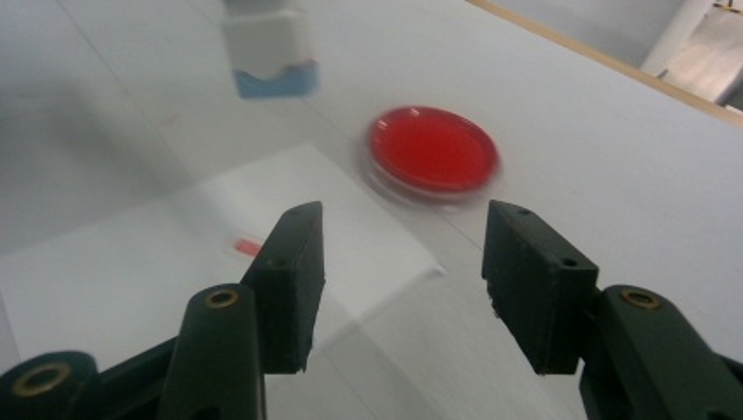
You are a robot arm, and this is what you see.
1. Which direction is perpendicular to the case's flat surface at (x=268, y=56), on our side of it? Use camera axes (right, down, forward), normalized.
[0.02, 0.56, -0.83]
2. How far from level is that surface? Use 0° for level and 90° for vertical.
77°
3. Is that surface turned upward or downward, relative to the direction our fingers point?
downward
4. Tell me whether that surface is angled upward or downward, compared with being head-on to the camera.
downward
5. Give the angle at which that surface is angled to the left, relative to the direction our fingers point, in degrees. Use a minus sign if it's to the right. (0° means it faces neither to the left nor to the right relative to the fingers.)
-1
